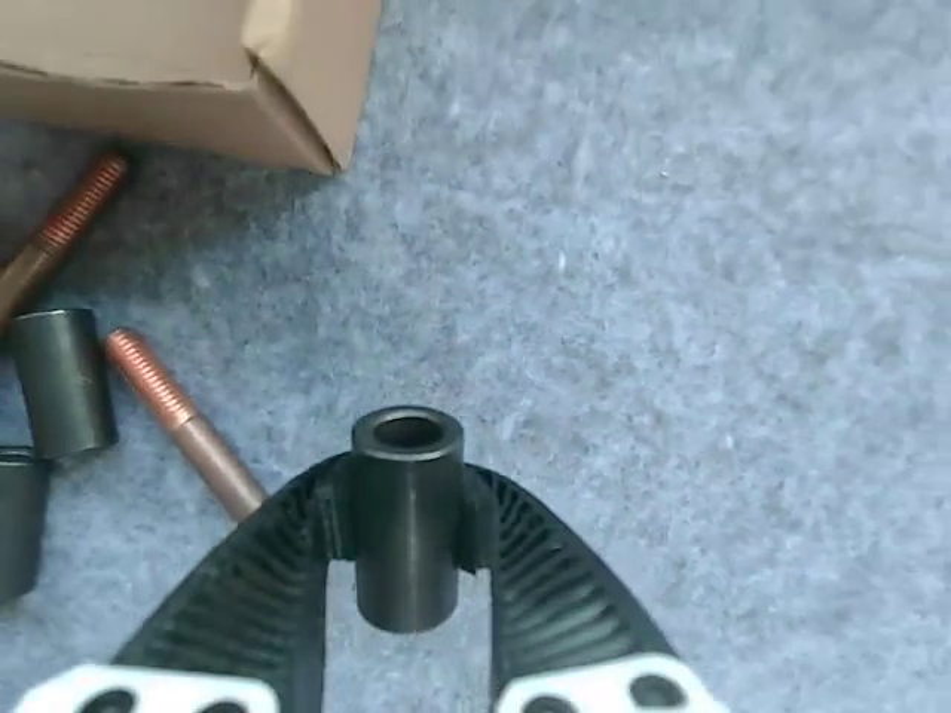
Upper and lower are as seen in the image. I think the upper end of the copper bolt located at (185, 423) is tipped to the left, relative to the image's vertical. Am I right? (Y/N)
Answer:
Y
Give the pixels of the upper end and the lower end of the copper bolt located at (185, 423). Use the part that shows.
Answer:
(111, 332) and (255, 510)
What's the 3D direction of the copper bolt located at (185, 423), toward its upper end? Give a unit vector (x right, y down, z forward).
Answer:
x=-0.64, y=-0.77, z=0.03
